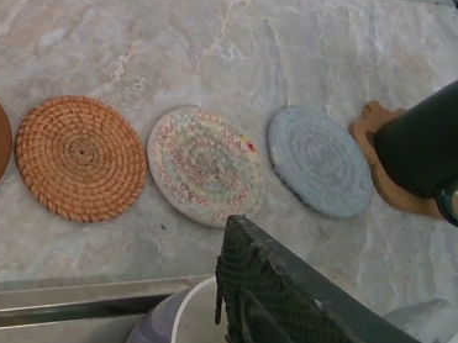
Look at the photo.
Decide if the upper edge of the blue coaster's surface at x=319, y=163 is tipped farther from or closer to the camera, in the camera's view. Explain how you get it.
Normal (right, down, forward): [0.52, -0.41, -0.75]
Result: Farther.
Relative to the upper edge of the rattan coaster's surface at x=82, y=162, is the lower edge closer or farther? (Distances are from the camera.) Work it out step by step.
Normal (right, down, forward): [0.53, -0.41, -0.74]
Result: Closer.
